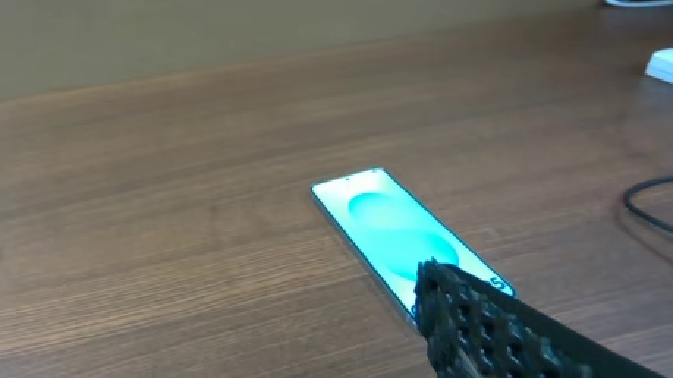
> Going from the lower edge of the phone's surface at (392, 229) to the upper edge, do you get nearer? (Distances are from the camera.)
No.
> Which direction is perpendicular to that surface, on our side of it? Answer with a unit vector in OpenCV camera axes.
[0.03, -0.79, -0.62]
